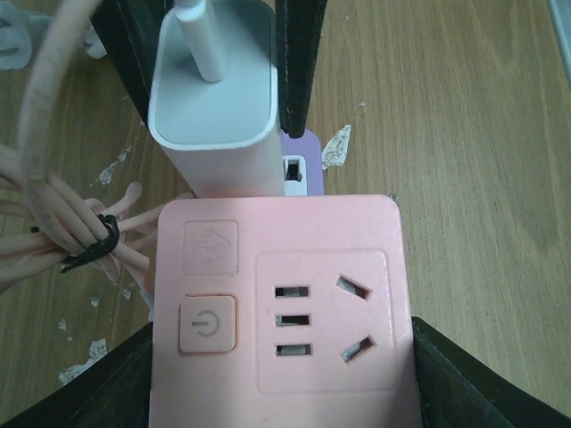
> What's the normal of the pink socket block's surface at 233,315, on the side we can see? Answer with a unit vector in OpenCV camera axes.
(0.01, -0.25, -0.97)
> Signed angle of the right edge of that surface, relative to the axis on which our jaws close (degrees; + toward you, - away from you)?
-1
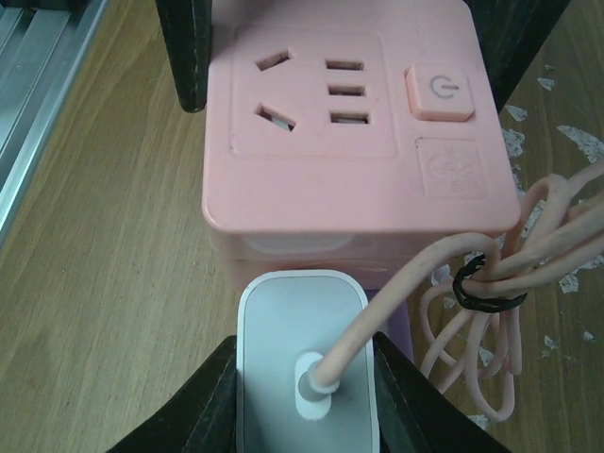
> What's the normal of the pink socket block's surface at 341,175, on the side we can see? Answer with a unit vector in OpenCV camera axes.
(0.09, -0.32, -0.94)
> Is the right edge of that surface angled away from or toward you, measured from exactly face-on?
away
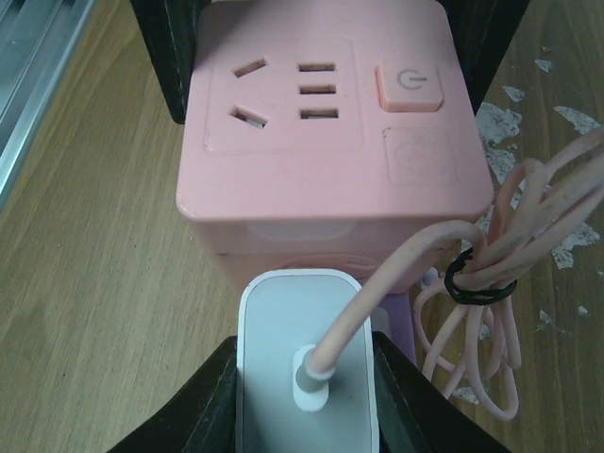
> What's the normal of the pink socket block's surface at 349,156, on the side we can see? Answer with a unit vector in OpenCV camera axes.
(-0.02, -0.38, -0.93)
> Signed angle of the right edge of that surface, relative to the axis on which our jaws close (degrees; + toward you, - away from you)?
0
